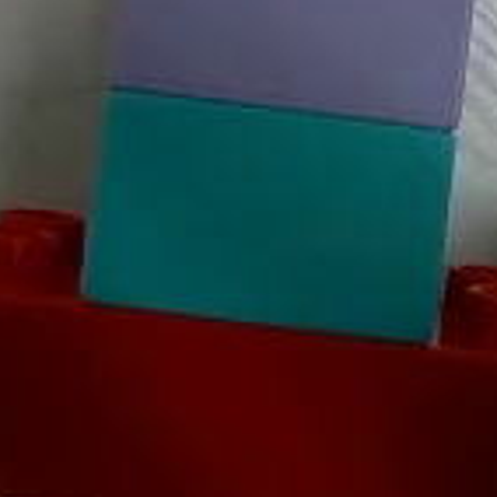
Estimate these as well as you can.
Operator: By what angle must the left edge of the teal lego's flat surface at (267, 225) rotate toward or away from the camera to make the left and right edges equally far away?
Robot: turn it 1 degree toward the camera
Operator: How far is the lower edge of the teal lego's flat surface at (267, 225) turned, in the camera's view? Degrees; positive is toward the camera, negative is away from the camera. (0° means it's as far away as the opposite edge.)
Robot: -4
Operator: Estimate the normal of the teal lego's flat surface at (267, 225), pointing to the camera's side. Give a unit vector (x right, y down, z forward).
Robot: x=-0.03, y=0.08, z=-1.00
